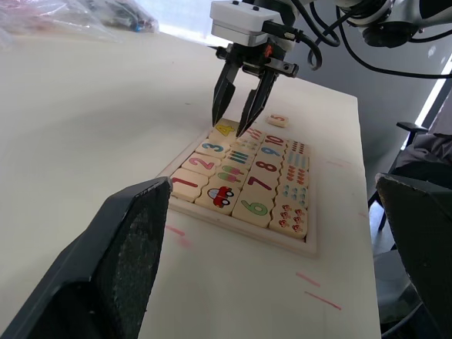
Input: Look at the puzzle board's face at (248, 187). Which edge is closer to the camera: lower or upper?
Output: Lower.
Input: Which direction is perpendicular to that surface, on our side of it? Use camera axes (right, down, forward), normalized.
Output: (0.24, -0.84, -0.49)
